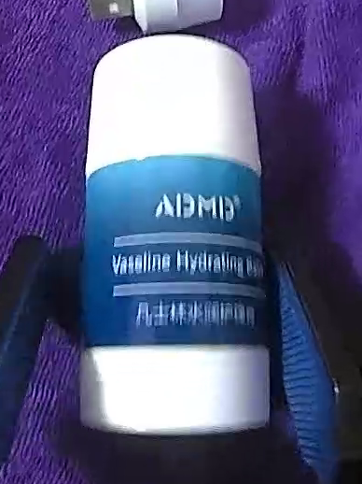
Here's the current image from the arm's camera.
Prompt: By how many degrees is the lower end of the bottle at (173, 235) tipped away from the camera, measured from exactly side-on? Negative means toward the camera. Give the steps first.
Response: Ends: lower (180, 434); upper (165, 34)
Axis, upper to lower (right, down, forward): x=0.04, y=0.96, z=-0.26
Result: -18

